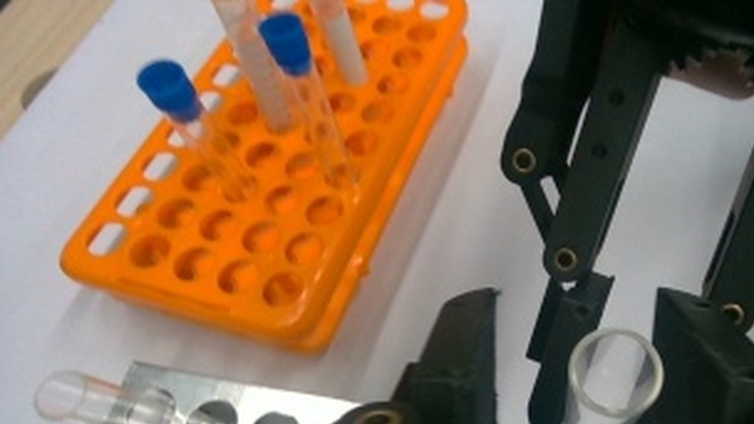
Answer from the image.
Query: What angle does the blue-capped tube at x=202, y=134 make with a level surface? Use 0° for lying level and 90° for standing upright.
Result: 81 degrees
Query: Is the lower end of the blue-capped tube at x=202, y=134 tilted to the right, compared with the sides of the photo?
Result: yes
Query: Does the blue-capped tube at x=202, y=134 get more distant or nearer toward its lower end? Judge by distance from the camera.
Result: more distant
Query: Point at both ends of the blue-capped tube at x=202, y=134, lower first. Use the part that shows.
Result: x=247, y=197 and x=150, y=62
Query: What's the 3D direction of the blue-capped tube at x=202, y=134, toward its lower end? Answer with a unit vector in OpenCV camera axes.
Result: (0.10, 0.44, 0.89)
